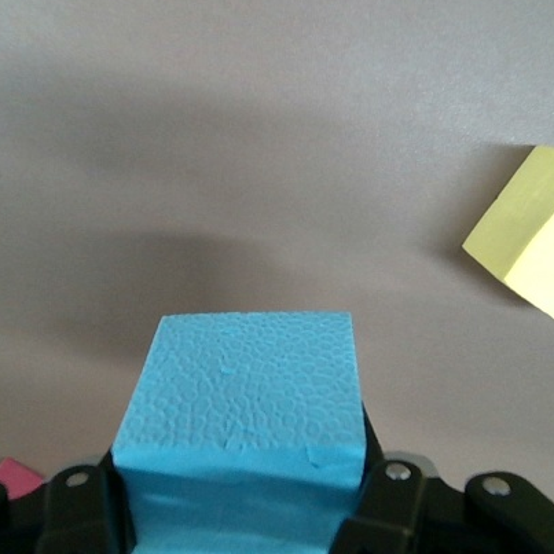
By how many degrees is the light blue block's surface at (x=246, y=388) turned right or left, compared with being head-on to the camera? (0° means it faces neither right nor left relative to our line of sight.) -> left by 6 degrees
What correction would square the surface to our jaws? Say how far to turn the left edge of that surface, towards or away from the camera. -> turn it towards the camera by 1 degree
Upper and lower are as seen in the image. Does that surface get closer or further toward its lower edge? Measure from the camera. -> closer
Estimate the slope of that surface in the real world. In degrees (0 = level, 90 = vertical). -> 81 degrees
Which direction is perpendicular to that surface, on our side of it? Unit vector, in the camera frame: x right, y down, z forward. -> [-0.04, -0.89, -0.45]
